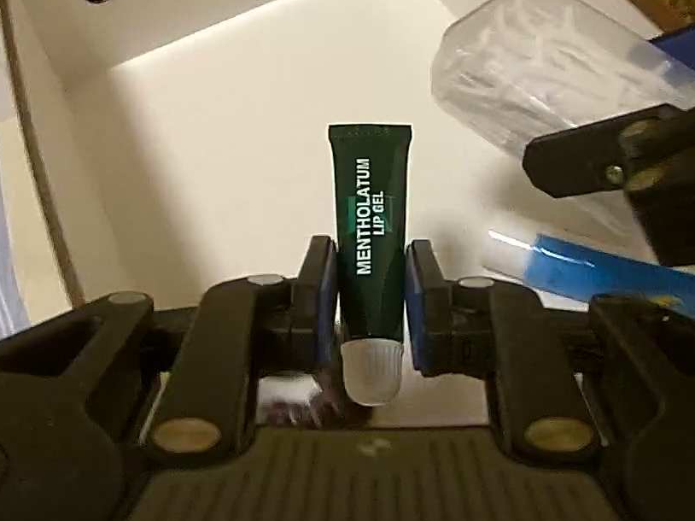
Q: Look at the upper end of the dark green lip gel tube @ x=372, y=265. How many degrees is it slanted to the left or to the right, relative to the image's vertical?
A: 1° to the left.
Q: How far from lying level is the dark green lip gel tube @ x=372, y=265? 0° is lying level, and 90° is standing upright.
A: 8°.
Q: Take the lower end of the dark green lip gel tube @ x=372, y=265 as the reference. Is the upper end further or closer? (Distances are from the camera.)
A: Further.
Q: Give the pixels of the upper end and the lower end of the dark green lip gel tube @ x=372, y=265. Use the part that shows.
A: x=370, y=124 and x=374, y=406
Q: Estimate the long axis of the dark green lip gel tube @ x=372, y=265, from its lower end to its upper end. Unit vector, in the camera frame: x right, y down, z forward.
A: (0.00, -0.97, 0.26)
